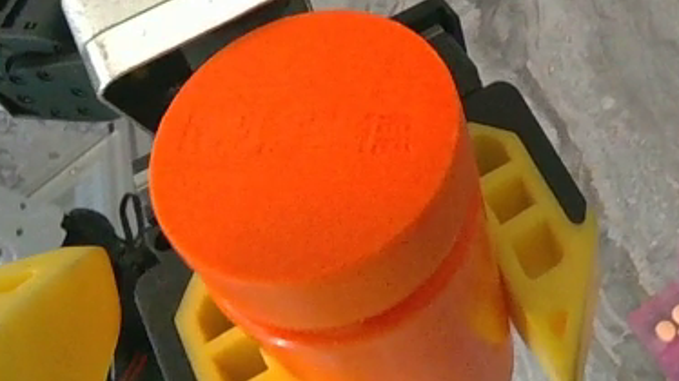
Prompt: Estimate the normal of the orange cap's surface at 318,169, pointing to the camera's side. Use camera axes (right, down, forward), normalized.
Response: x=-0.23, y=-0.37, z=-0.90

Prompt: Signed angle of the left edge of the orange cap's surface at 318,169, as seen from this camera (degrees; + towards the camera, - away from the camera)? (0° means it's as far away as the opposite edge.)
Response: -16

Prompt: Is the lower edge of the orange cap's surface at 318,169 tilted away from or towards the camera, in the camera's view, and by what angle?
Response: towards by 24 deg

